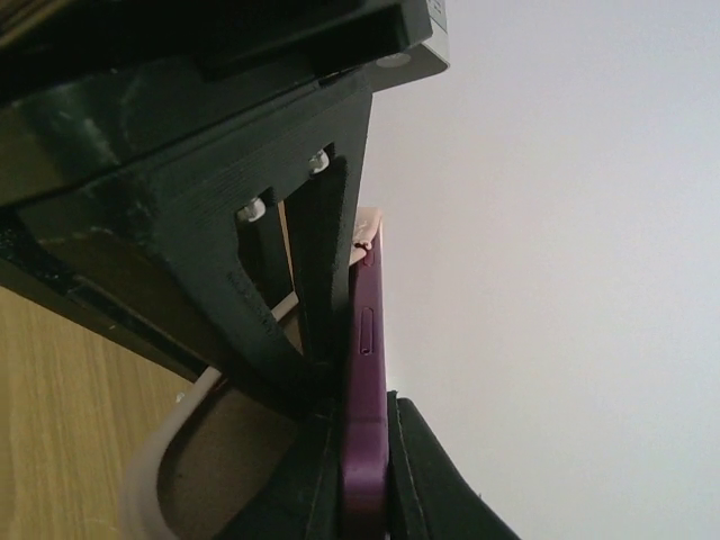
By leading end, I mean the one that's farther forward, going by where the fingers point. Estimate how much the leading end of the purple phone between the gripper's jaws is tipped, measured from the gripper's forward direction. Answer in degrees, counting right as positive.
1

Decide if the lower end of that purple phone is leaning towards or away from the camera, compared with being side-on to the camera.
Towards

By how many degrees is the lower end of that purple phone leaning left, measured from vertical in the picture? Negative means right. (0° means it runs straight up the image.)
1

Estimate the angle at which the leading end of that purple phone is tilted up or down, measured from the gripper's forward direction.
Up by 1°

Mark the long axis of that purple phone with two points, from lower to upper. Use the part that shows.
column 364, row 539 and column 367, row 233

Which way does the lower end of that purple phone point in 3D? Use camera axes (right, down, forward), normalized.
[-0.02, 0.45, -0.89]

